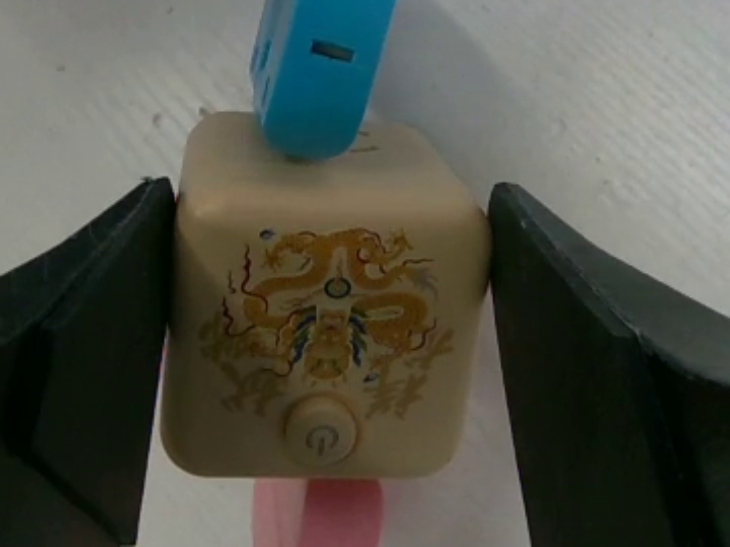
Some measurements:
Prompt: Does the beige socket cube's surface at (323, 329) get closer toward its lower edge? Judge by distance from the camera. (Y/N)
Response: N

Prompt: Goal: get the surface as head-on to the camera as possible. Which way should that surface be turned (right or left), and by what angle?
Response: Turn it left by 4 degrees.

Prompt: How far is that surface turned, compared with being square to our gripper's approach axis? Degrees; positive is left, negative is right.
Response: -5

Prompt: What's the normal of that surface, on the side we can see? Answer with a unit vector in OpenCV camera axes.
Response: (0.10, 0.46, -0.88)

